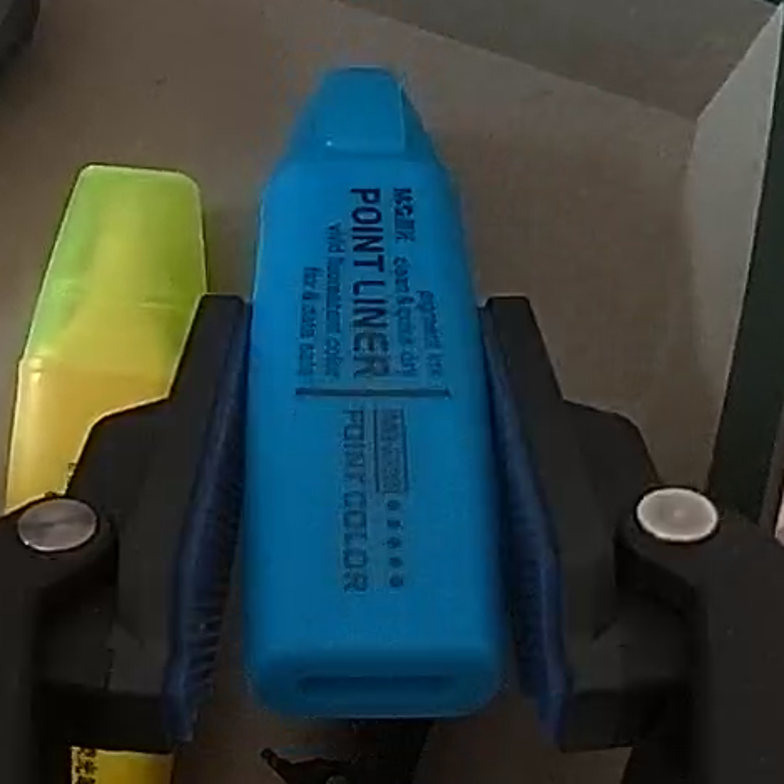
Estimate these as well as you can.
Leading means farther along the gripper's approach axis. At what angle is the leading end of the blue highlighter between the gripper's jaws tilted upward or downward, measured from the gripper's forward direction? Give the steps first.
Ends: upper 349,69; lower 387,722
Axis, lower to upper (right, down, forward): [-0.06, -0.81, 0.59]
Fingers: [-0.03, -0.54, 0.84]
Result: 21 deg upward

